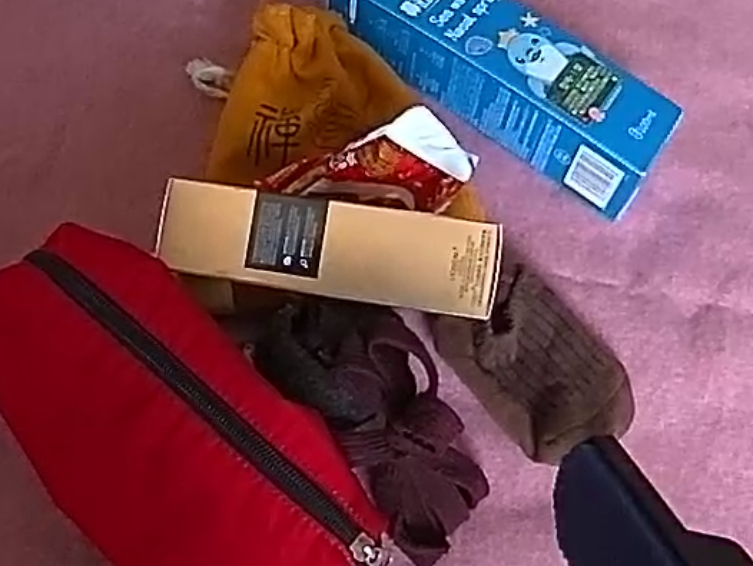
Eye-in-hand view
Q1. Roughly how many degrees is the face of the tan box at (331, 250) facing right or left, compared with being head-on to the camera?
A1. left by 3°

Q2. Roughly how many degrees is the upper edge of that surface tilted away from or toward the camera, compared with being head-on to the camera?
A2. away from the camera by 7°

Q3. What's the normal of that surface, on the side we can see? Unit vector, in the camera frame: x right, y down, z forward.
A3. (0.00, -0.08, -1.00)

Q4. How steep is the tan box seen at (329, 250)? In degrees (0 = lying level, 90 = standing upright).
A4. 2°

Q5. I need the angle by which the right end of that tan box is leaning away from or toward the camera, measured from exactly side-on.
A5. toward the camera by 4°

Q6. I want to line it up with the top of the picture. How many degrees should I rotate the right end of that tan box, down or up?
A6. turn it up by 9°

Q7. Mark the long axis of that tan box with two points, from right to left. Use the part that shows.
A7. (498, 275) and (160, 224)

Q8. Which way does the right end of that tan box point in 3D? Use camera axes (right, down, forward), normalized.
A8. (0.99, 0.15, -0.01)

